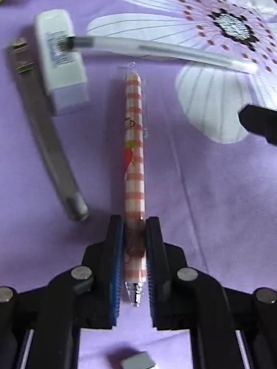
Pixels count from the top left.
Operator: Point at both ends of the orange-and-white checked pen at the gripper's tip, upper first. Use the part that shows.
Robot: 133,73 and 136,305
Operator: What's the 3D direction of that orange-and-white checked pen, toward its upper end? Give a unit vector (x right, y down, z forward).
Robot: [-0.02, -0.97, 0.24]
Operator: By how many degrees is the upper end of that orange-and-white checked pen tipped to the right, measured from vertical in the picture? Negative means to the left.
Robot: -1
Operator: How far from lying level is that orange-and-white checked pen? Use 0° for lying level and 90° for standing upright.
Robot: 0°.
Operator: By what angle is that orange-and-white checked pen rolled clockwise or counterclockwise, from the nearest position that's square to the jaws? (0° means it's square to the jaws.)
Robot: CCW by 1°.
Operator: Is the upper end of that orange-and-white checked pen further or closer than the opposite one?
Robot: Further.
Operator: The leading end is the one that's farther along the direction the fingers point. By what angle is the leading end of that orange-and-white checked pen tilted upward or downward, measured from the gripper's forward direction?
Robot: Up by 56°.
